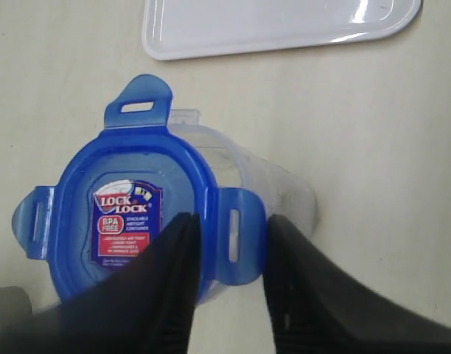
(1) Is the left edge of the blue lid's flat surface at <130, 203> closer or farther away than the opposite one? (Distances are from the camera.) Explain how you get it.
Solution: Normal (right, down, forward): [-0.44, -0.12, -0.89]
Result: Farther away
